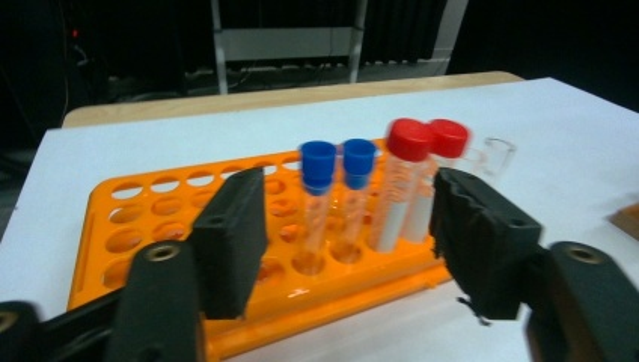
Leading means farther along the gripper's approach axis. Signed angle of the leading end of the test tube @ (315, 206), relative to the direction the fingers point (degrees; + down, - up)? 65
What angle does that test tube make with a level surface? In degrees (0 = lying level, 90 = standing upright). 85°.
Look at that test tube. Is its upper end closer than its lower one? Yes.
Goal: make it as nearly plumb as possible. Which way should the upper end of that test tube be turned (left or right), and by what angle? Turn it 1° right.
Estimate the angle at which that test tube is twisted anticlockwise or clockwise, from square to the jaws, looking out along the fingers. 4° clockwise.
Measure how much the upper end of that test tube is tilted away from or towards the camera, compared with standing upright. 5° towards the camera.
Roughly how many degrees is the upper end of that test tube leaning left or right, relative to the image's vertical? 4° right.
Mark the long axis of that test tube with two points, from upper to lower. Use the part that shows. (320, 141) and (310, 274)
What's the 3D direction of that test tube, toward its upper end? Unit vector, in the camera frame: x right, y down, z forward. x=0.06, y=-0.74, z=-0.67
